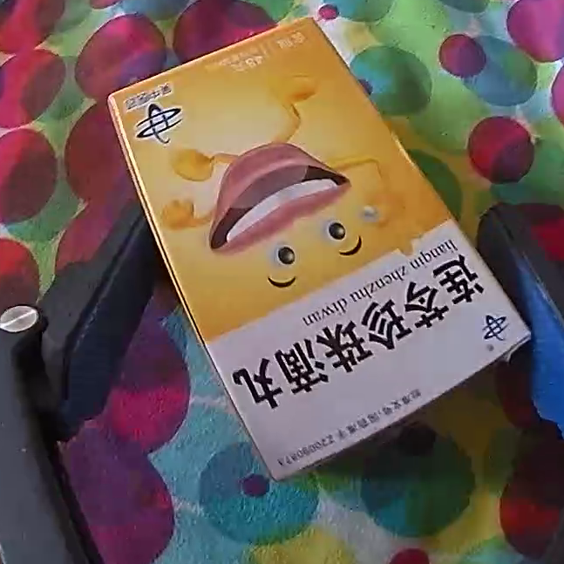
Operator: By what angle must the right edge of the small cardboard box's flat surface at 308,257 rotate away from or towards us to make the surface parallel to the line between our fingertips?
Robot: Turn it 1° away from us.
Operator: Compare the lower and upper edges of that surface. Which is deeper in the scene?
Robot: Upper.
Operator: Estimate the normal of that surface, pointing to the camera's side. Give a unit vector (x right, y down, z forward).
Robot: [-0.08, -0.26, -0.96]
